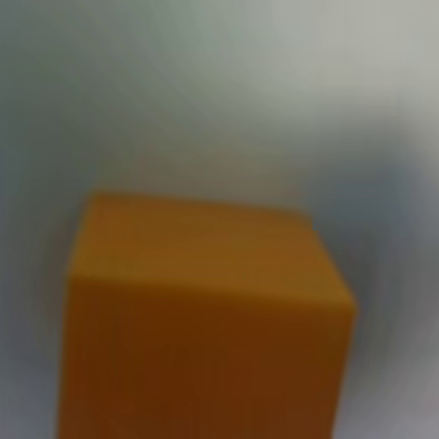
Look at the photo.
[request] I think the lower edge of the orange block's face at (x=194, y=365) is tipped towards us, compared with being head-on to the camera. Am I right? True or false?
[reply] false
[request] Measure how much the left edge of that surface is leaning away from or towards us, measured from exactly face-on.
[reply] towards by 3 degrees
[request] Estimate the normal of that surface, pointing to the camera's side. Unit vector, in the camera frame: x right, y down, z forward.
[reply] x=0.08, y=0.35, z=-0.93
